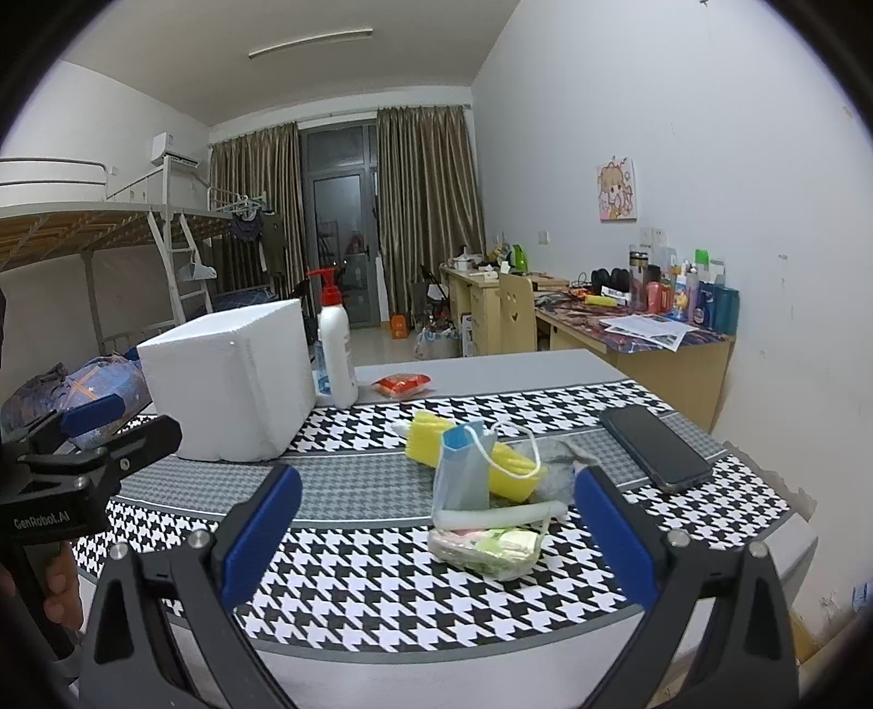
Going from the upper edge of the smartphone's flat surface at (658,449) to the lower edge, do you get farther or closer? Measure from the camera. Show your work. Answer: Normal (right, down, forward): x=-0.10, y=-0.94, z=-0.32
Result: Closer
